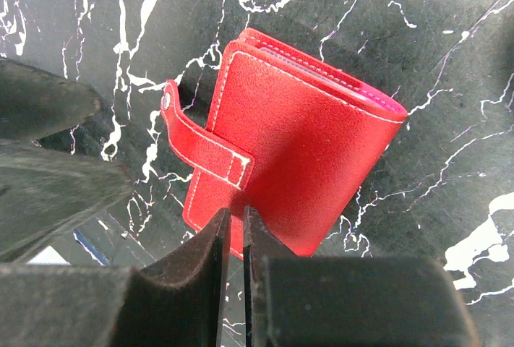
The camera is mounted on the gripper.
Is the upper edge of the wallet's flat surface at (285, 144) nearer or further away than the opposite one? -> nearer
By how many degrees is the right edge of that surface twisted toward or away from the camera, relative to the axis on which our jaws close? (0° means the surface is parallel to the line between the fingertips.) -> 20° toward the camera
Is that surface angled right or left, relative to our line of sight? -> left
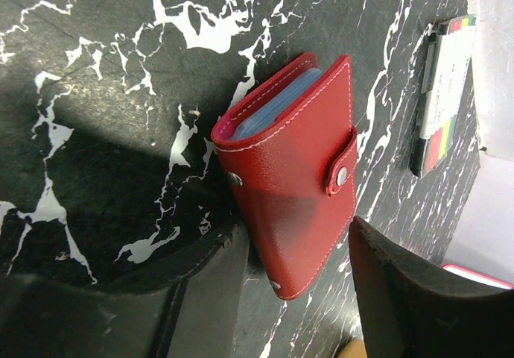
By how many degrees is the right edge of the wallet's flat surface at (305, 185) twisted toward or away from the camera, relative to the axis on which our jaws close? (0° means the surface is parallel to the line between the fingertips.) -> 55° away from the camera
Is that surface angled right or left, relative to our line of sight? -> right
